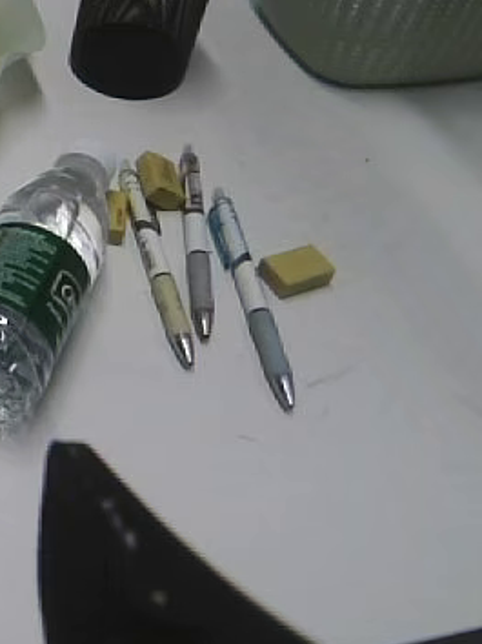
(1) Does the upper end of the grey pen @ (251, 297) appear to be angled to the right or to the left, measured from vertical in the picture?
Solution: Left
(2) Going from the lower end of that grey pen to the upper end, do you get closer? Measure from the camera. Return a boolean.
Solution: False
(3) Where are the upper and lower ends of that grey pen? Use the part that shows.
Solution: (212, 189) and (292, 409)
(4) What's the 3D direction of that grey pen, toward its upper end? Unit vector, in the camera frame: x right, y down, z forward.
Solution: x=-0.24, y=-0.77, z=0.59
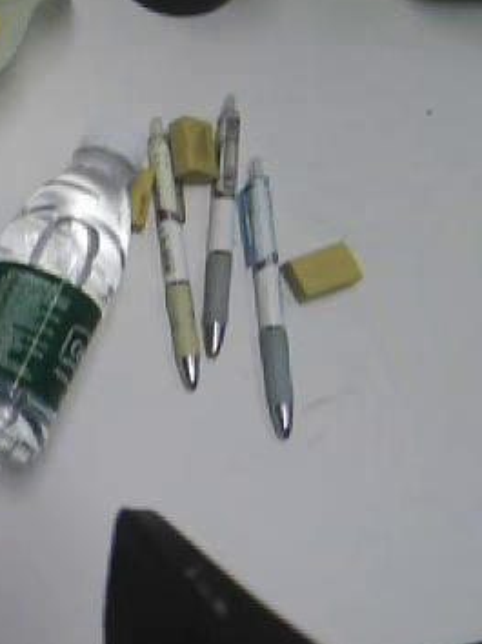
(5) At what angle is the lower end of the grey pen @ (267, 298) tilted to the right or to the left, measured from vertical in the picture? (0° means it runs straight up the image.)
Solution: Right by 7 degrees
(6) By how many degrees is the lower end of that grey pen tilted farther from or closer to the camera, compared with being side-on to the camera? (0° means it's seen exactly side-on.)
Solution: Closer by 16 degrees
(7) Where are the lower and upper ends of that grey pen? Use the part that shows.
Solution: (285, 437) and (249, 160)
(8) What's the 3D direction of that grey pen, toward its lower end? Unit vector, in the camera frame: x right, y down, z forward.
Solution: x=0.11, y=0.96, z=-0.25
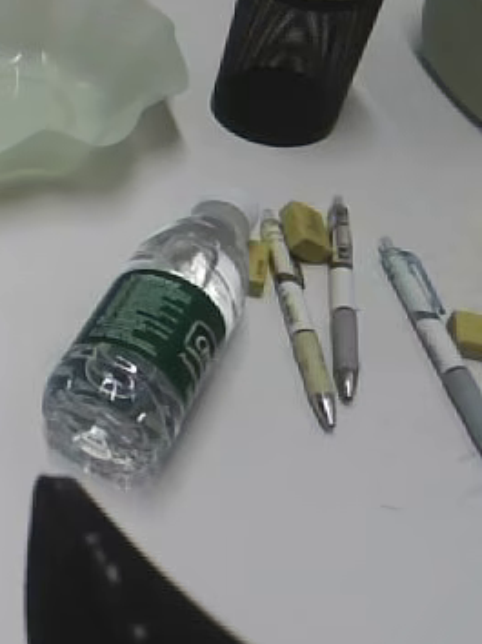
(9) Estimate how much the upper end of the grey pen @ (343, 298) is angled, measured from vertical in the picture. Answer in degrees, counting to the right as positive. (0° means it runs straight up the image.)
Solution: -2
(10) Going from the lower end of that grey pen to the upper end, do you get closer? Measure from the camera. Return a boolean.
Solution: False
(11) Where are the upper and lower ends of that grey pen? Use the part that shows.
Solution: (339, 197) and (347, 401)
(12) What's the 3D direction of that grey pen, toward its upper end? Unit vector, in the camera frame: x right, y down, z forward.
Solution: x=0.05, y=-0.71, z=0.70
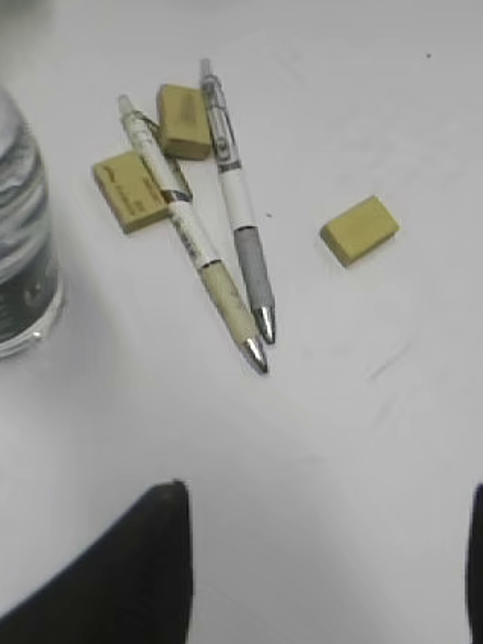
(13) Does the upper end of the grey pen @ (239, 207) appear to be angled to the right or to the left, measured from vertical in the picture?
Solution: Left
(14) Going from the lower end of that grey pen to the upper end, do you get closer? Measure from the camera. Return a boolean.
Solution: False
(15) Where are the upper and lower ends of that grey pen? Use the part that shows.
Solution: (205, 59) and (270, 343)
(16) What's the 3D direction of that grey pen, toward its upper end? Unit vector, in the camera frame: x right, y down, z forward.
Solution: x=-0.20, y=-0.93, z=0.31
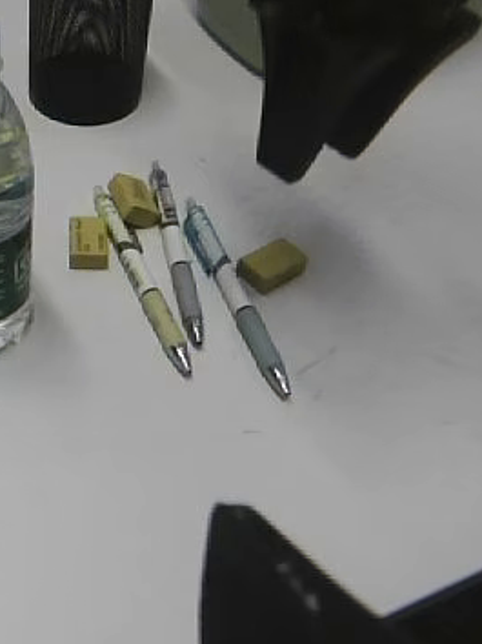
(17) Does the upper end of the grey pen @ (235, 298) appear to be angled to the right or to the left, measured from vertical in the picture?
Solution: Left
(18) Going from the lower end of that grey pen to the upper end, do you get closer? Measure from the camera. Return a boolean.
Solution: False
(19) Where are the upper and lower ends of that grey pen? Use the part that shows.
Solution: (184, 201) and (289, 397)
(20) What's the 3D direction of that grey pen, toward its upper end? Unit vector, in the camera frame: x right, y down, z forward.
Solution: x=-0.37, y=-0.73, z=0.57
